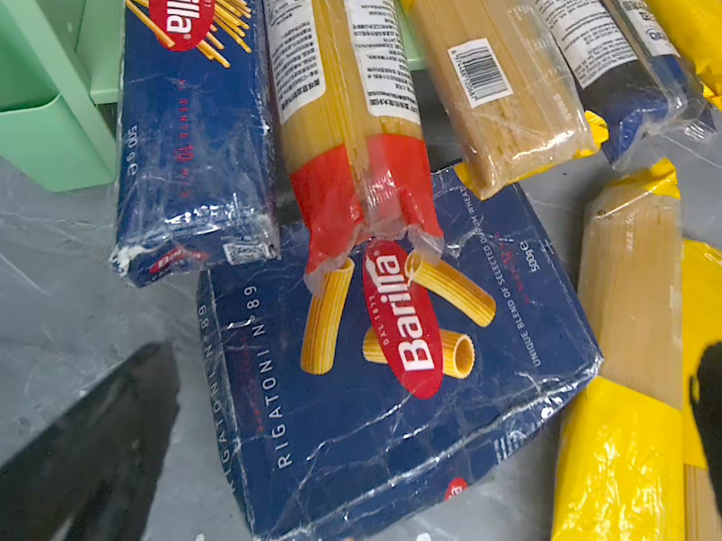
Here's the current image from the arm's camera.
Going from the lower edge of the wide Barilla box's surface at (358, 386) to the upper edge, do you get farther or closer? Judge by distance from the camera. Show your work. Normal (right, down, forward): [0.01, -0.36, -0.93]
Result: farther
